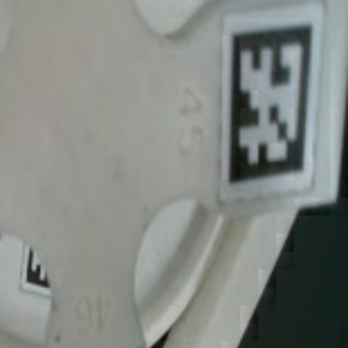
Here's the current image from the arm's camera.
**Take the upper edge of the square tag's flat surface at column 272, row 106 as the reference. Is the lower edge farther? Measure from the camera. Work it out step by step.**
Normal (right, down, forward): (0.31, 0.24, -0.92)
Result: yes

